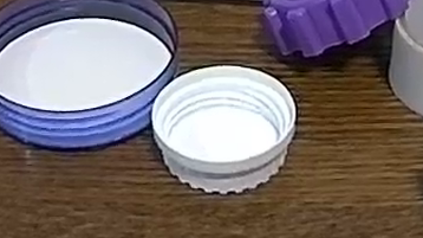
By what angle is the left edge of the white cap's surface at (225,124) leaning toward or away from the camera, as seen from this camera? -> away from the camera by 2°
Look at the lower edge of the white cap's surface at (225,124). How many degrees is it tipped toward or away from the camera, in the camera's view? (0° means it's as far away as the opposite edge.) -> toward the camera by 39°
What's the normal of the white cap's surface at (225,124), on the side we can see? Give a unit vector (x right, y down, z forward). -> [-0.04, -0.63, -0.78]
